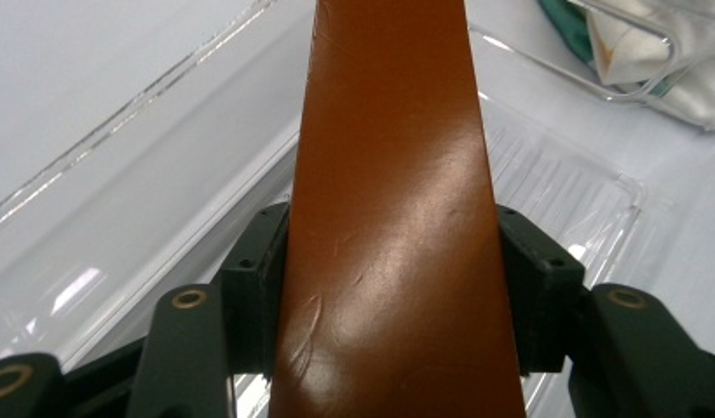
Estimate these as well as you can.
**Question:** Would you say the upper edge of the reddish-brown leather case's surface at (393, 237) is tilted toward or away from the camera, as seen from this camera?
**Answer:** Away

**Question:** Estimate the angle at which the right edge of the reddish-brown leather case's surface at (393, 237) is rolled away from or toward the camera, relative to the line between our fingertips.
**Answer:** Toward by 2 deg

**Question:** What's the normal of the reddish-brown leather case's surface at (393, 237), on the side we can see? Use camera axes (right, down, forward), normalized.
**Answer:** x=0.00, y=-0.40, z=-0.92

